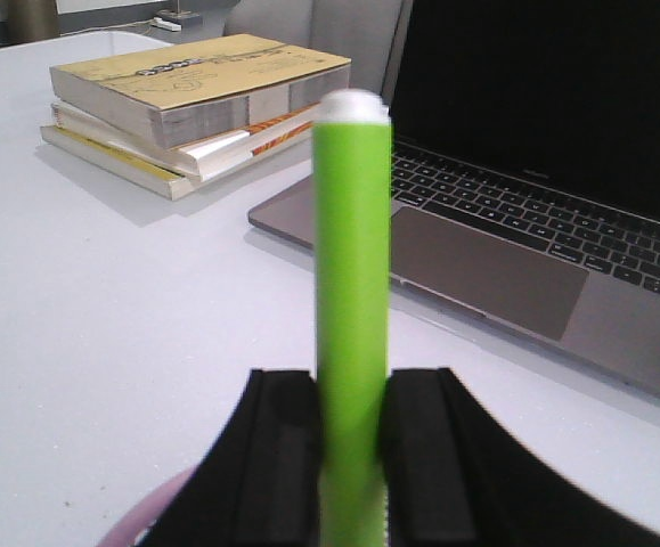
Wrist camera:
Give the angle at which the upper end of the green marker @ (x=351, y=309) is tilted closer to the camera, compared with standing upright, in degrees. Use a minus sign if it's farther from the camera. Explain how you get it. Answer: Ends: upper (x=352, y=89); lower (x=349, y=546)
Axis, lower to upper (right, down, forward): x=0.00, y=-0.97, z=-0.26
Up: x=0.05, y=-0.80, z=-0.59
Result: -21
